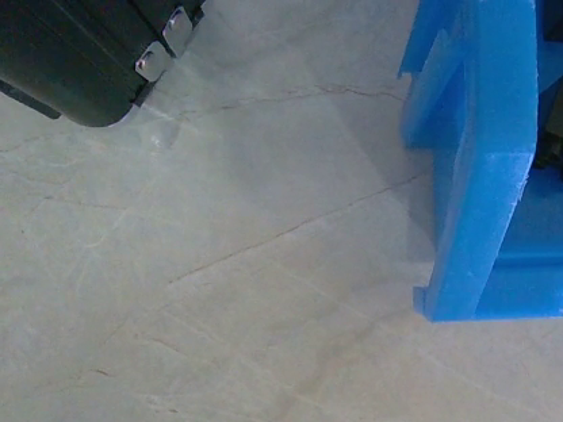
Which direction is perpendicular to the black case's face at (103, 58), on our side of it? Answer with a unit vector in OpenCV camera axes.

(0.79, 0.60, -0.16)

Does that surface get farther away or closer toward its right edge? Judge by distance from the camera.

Farther away

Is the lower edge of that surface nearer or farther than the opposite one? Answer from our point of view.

Farther

